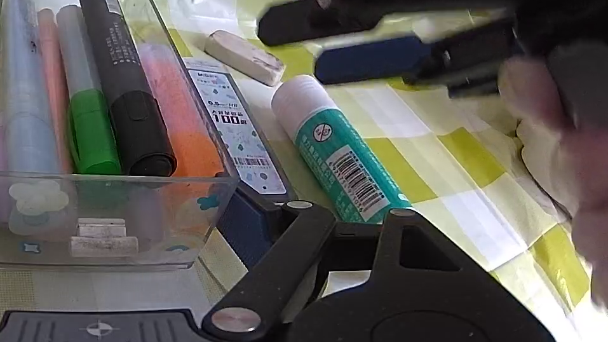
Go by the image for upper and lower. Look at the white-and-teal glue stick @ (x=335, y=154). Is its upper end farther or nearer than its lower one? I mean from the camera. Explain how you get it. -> Ends: upper (x=284, y=81); lower (x=382, y=229)
Axis, lower to upper (right, down, forward): x=-0.46, y=-0.73, z=0.50
Result: Farther
